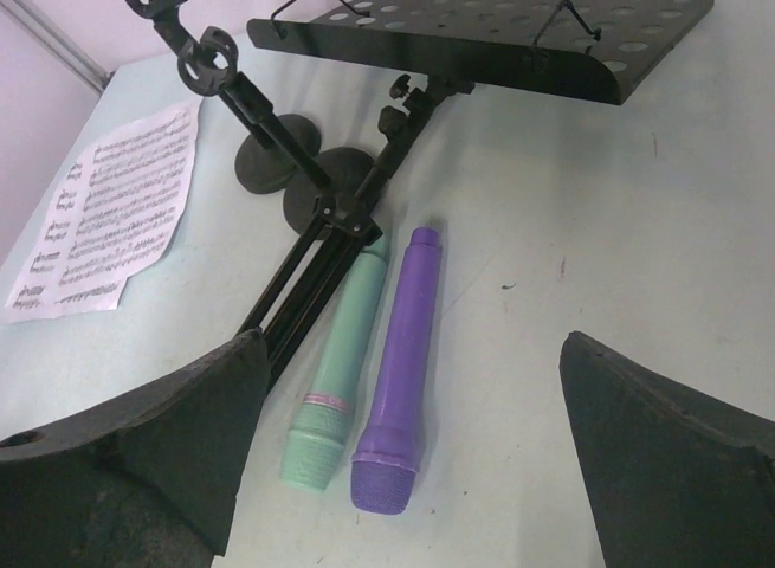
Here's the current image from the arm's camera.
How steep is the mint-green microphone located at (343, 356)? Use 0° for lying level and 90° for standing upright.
5°
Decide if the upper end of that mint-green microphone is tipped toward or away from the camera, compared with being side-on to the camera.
away from the camera
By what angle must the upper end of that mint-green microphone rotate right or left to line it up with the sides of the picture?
turn it 16° left
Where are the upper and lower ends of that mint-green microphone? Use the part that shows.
(379, 234) and (305, 488)
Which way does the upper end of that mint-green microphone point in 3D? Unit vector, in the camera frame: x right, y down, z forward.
x=0.23, y=-0.85, z=0.47
